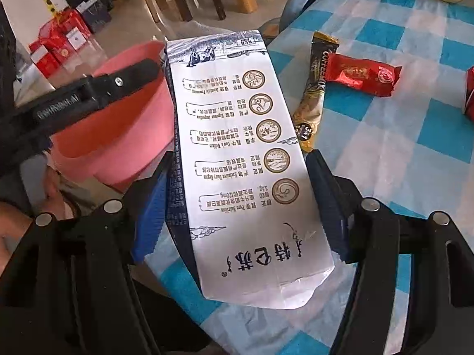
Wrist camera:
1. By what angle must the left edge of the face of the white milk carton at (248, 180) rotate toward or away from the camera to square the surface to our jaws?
turn it 2 degrees away from the camera
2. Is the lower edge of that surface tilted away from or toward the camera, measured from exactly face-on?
toward
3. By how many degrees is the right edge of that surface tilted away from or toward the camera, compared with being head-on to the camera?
3 degrees away
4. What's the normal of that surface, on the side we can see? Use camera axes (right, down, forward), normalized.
(0.01, -0.19, -0.98)
